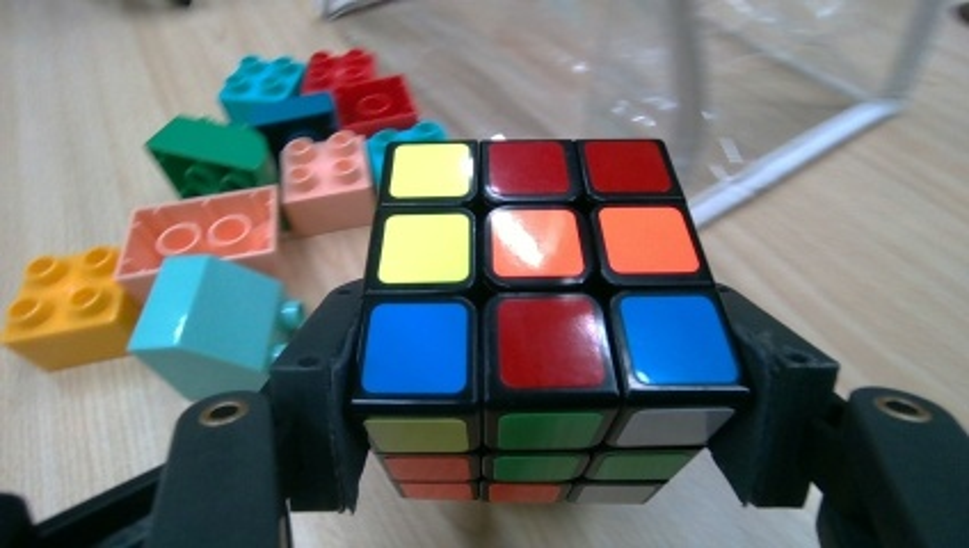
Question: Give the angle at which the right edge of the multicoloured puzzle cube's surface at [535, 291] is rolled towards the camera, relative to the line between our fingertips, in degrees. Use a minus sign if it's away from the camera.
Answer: 2

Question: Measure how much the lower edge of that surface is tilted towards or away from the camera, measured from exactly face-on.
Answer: 34° towards

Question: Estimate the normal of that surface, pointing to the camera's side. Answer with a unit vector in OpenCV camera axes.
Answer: x=-0.03, y=-0.58, z=-0.81

